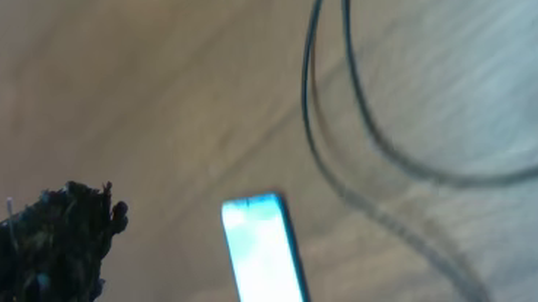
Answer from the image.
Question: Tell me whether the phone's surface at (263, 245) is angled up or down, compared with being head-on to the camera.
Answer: Down

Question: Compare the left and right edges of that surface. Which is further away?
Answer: Left

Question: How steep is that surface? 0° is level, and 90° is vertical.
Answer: 1°

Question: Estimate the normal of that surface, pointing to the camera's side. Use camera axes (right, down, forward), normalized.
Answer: [-0.63, 0.17, -0.76]

